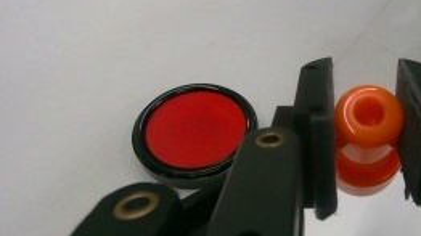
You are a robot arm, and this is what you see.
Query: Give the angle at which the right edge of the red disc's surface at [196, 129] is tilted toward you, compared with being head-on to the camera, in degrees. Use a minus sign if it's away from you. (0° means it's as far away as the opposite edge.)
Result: 11
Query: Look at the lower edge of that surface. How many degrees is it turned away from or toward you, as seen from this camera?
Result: Toward by 36 deg.
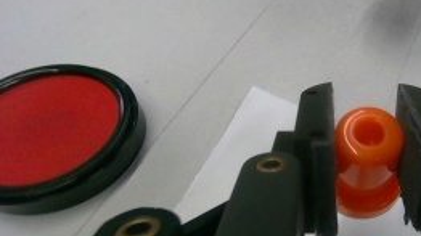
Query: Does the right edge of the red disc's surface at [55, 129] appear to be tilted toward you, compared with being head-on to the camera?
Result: Yep.
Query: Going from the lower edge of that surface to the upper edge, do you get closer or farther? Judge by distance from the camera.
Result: Farther.
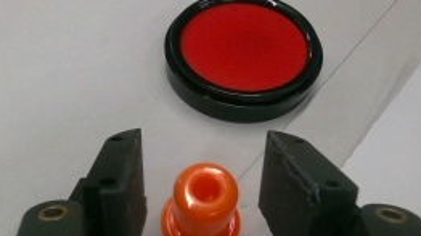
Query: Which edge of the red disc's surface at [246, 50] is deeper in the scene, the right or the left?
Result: Right.
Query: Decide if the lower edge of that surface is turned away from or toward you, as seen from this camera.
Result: Toward.
